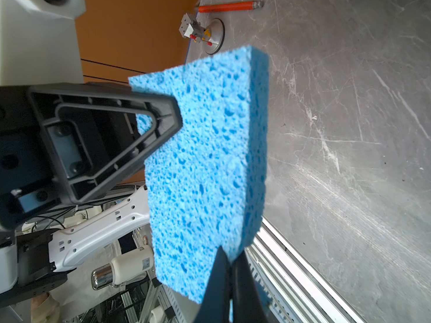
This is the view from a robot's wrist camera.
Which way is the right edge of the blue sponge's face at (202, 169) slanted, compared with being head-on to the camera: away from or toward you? toward
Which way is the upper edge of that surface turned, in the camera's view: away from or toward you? toward
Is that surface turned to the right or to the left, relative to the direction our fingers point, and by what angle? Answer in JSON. {"direction": "left", "degrees": 34}
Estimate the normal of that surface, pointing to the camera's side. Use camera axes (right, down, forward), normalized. x=-0.58, y=0.16, z=-0.80
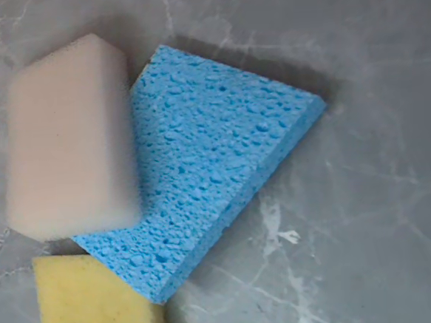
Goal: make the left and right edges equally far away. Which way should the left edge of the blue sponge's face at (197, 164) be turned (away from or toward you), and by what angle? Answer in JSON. {"turn": "toward", "degrees": 22}
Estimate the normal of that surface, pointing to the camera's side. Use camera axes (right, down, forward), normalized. x=-0.34, y=-0.25, z=-0.91
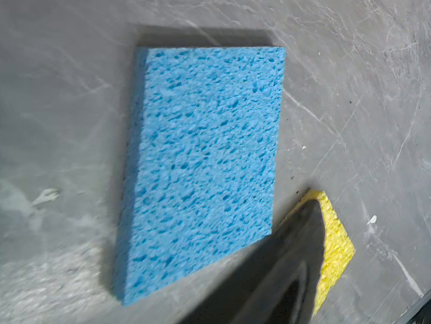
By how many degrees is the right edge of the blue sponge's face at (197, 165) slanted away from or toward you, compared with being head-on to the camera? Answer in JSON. {"direction": "away", "degrees": 28}
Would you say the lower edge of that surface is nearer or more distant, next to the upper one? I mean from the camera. more distant
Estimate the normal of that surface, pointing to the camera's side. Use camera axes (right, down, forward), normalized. x=0.48, y=0.26, z=-0.84
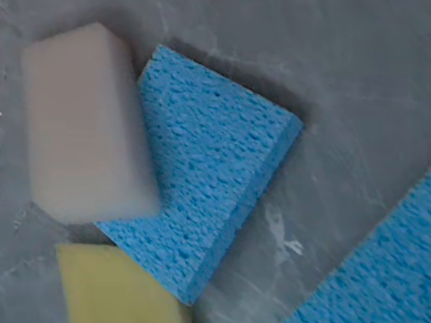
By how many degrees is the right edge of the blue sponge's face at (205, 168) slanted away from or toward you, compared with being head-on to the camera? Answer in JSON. {"direction": "toward", "degrees": 21}
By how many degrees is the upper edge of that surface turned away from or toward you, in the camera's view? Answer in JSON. {"direction": "away", "degrees": 16}
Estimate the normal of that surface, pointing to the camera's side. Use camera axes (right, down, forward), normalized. x=-0.34, y=-0.27, z=-0.90
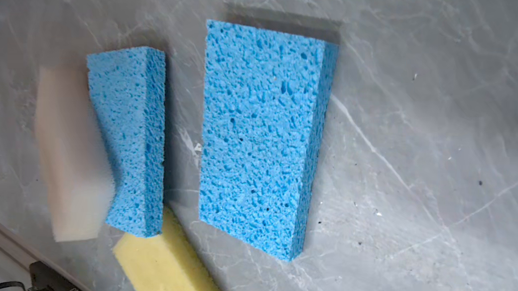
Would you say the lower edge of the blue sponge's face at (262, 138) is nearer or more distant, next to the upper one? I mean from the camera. more distant
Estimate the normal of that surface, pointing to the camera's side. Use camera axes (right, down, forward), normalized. x=-0.59, y=0.14, z=-0.79
